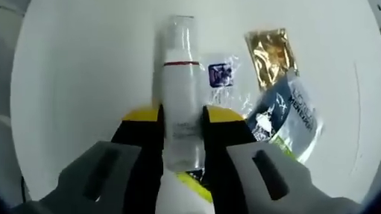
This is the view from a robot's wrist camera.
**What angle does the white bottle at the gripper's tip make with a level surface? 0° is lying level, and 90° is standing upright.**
11 degrees

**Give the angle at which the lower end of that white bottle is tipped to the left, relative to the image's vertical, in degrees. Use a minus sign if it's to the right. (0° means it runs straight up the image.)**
-2

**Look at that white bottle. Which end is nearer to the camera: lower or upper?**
the lower end

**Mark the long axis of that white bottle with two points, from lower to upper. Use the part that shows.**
(183, 171) and (179, 15)

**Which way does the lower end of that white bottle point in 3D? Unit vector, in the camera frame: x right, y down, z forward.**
(0.05, 0.99, -0.15)

